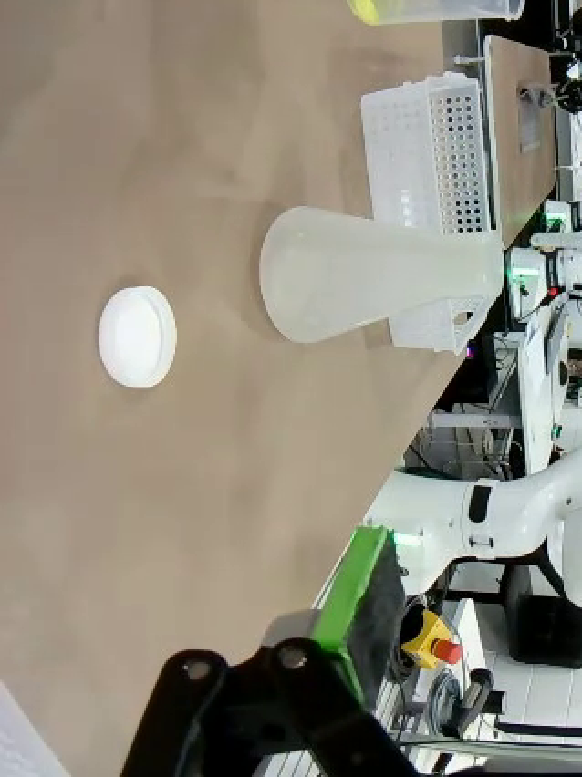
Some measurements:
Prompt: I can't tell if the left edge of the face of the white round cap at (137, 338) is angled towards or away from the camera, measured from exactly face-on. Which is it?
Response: Towards

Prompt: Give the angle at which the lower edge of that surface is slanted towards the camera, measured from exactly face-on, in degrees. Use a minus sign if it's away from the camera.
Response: 2

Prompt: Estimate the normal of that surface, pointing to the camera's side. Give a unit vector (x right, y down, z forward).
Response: (0.86, 0.01, -0.51)

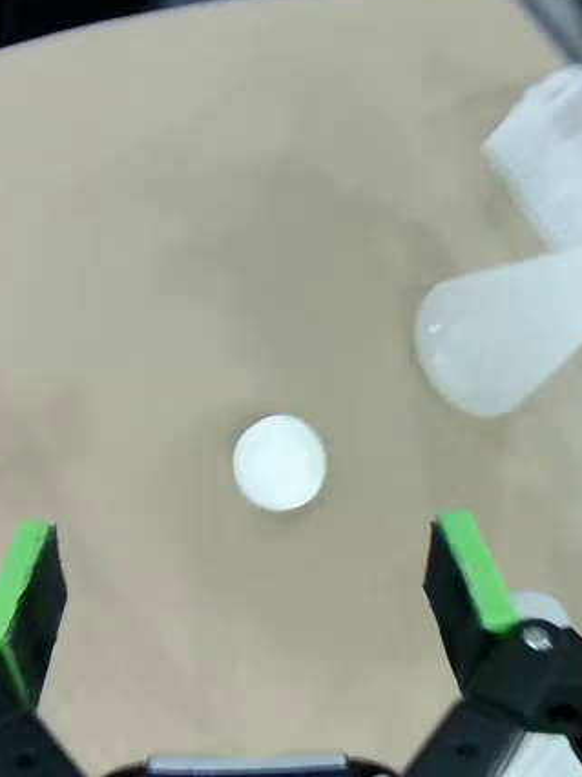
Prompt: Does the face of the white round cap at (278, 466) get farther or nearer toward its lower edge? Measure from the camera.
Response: Nearer

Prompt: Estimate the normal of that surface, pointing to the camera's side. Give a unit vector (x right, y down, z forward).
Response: (0.45, -0.29, -0.85)

